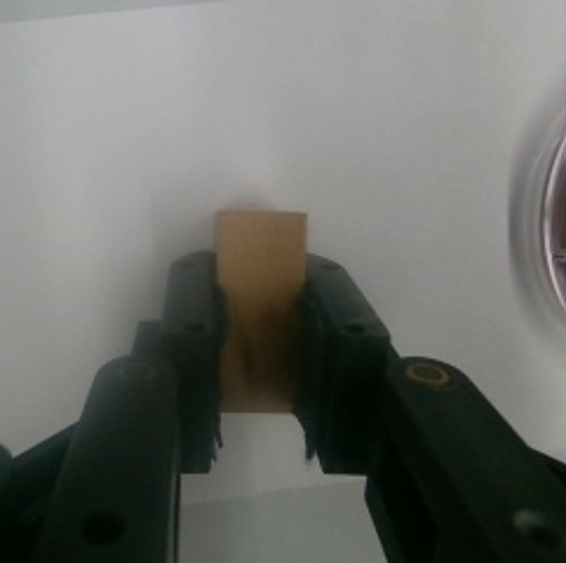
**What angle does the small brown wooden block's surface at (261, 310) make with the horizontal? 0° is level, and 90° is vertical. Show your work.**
Normal (right, down, forward): x=0.16, y=0.16, z=-0.97
Up: x=0.20, y=0.13, z=-0.97
Result: 3 degrees

